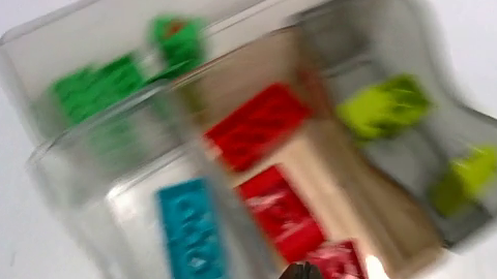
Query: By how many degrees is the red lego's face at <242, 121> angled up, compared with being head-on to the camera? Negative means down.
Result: 26
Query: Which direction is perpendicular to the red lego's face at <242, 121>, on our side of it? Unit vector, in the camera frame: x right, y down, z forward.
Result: (-0.07, -0.40, -0.91)
